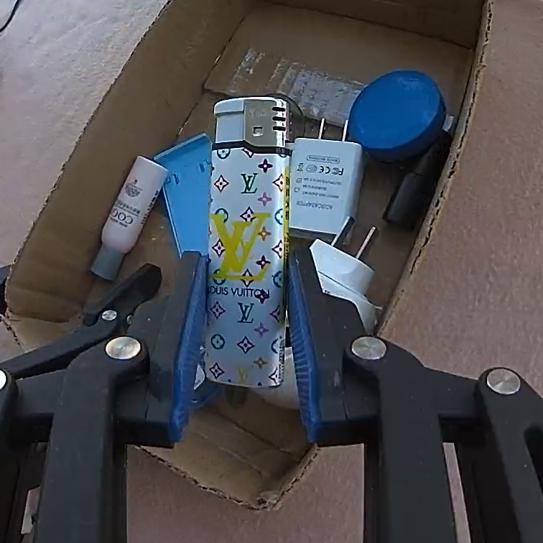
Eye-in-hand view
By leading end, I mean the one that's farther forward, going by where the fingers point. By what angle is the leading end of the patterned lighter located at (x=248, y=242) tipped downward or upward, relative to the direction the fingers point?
up by 63 deg
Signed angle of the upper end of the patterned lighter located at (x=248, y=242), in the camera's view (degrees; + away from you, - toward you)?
0
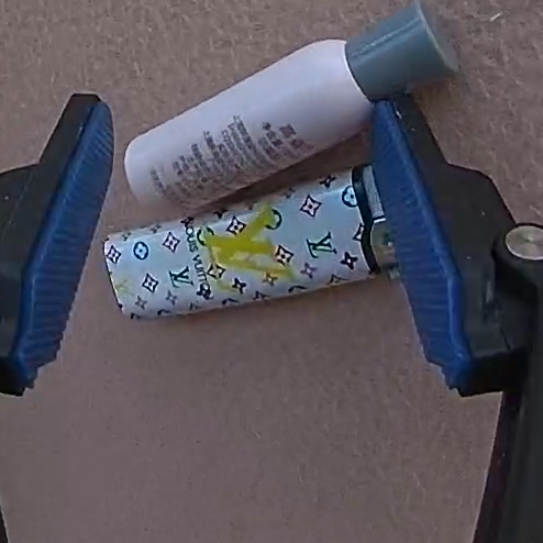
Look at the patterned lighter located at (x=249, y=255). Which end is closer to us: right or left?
right
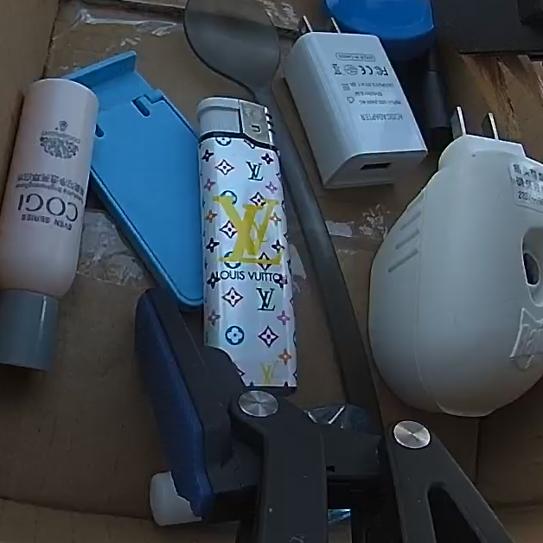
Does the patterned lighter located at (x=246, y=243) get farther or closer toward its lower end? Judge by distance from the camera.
closer
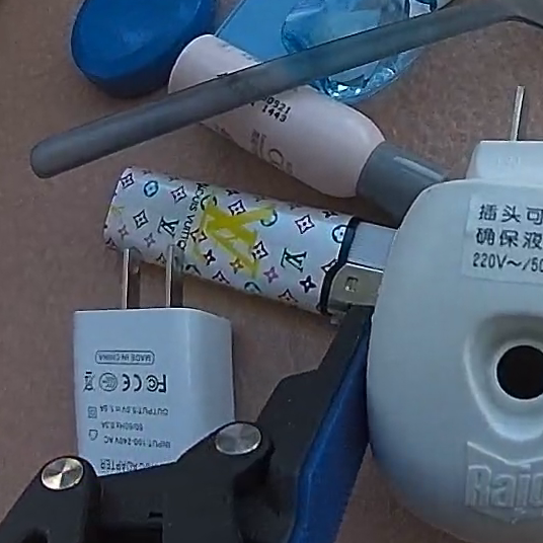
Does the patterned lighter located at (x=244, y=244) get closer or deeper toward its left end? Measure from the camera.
deeper
